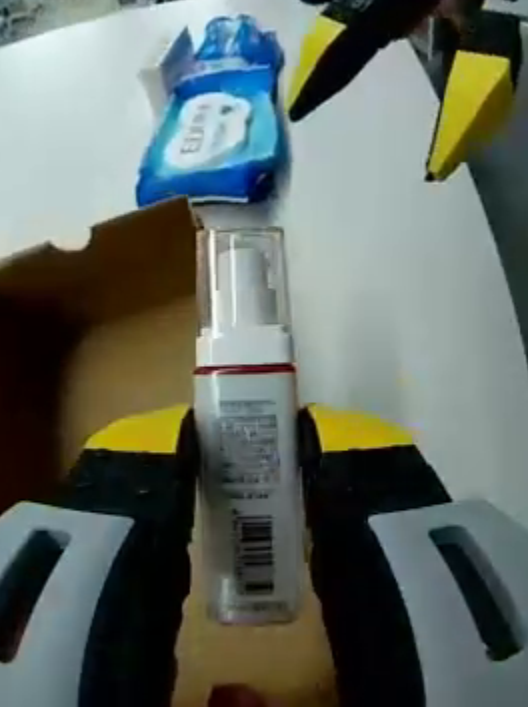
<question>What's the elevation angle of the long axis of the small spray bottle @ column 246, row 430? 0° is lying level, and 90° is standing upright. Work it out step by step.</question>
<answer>Ends: upper column 239, row 230; lower column 256, row 623
Axis, lower to upper (right, down, forward): (-0.05, -0.99, 0.11)
Up: (-0.13, -0.38, -0.91)
Result: 16°</answer>
